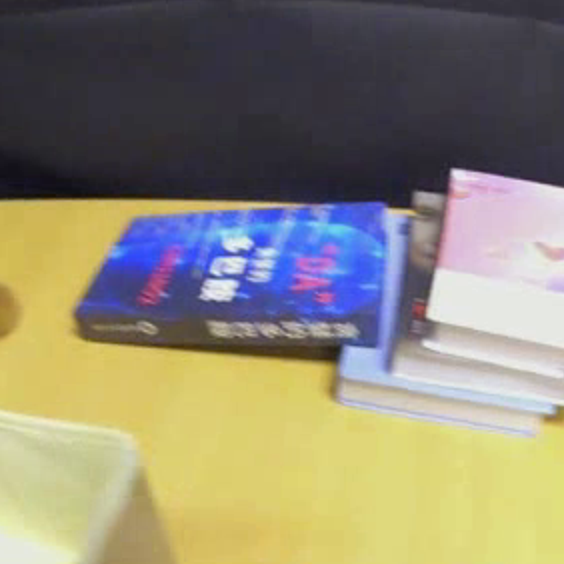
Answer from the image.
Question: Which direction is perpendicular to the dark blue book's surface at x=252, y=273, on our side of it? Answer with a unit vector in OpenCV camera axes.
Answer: [-0.16, -0.81, -0.57]

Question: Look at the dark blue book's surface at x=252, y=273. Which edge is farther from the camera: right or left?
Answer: Left.

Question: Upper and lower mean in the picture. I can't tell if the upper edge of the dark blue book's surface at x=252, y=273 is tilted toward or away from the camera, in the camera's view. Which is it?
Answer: Away.

